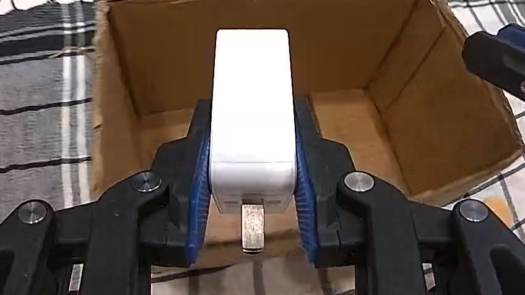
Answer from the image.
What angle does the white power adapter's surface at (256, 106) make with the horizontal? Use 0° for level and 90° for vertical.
6 deg.
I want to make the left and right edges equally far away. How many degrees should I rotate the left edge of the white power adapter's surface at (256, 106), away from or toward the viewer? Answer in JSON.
{"turn": "away", "degrees": 1}
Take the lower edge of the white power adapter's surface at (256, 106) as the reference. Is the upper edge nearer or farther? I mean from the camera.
Farther.
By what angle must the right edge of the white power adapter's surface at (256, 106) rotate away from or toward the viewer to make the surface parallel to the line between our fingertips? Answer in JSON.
{"turn": "away", "degrees": 1}
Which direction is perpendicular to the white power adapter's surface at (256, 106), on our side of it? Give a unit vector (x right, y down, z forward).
[0.02, -0.41, -0.91]
